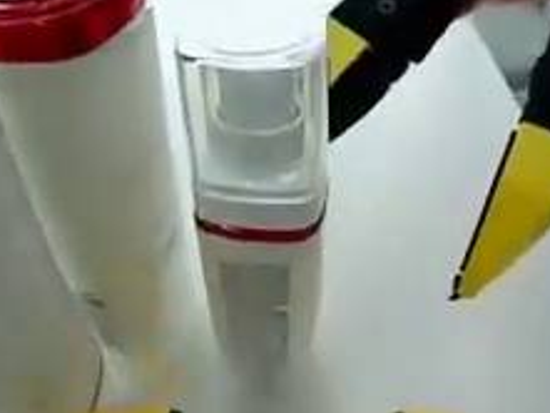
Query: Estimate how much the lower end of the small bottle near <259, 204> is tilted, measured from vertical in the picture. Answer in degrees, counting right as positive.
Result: 2
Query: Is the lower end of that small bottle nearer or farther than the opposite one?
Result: farther
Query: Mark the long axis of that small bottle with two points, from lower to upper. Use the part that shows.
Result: <265, 372> and <254, 35>
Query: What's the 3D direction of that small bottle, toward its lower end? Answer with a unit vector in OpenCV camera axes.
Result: (0.01, 0.79, 0.61)
